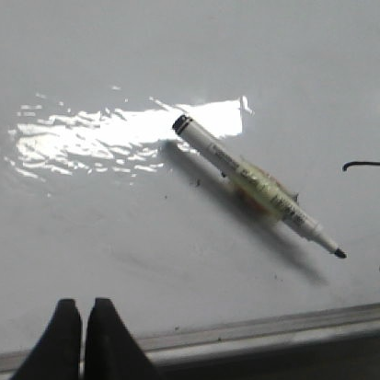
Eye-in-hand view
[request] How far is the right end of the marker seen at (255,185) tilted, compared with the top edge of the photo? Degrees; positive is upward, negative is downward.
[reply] -38
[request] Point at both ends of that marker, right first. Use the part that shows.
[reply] (345,256) and (175,121)
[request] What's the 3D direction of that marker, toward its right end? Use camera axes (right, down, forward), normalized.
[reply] (0.76, 0.65, 0.03)
